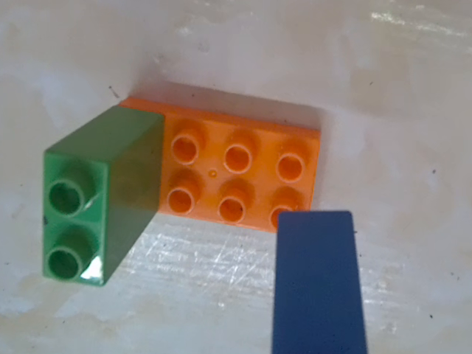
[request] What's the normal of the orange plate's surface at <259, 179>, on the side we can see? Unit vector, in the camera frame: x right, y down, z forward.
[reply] x=-0.16, y=0.30, z=-0.94
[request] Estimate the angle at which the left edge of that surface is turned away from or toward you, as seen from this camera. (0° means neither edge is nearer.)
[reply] Away by 7 degrees
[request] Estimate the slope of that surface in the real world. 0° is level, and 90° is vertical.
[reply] 4 degrees
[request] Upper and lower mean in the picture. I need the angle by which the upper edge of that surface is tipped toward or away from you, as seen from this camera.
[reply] Toward by 18 degrees
